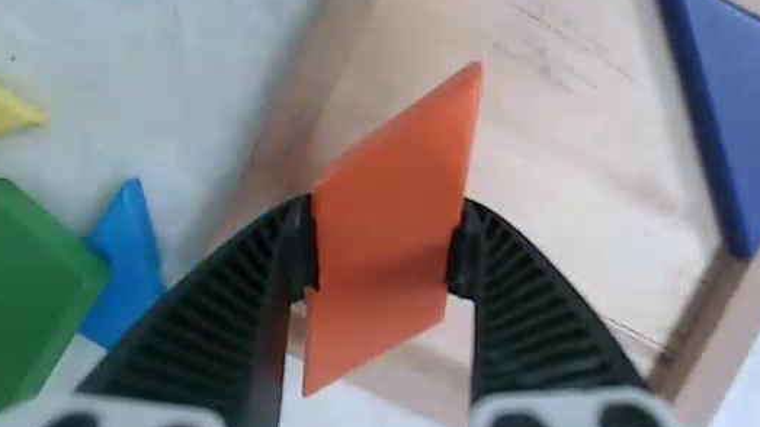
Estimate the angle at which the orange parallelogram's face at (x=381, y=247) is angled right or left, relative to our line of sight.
Right by 3 degrees.
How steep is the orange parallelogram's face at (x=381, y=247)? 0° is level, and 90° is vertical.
21 degrees.
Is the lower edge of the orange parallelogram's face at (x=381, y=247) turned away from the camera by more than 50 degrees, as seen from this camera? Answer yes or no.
No.
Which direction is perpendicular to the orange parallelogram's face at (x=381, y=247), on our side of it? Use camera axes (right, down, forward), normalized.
(0.04, 0.56, -0.83)
